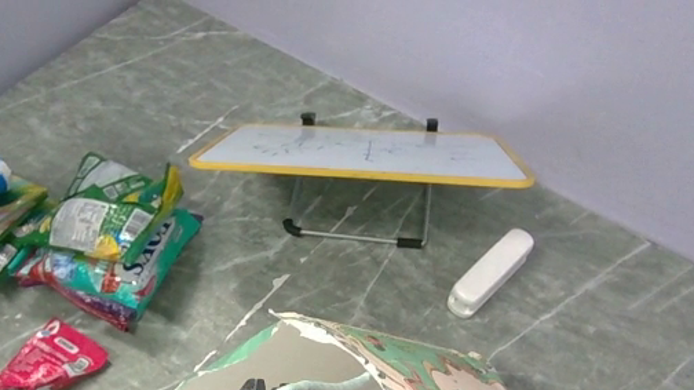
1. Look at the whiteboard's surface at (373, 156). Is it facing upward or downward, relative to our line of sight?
upward
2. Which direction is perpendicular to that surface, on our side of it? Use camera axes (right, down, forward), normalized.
[0.06, -0.96, -0.27]
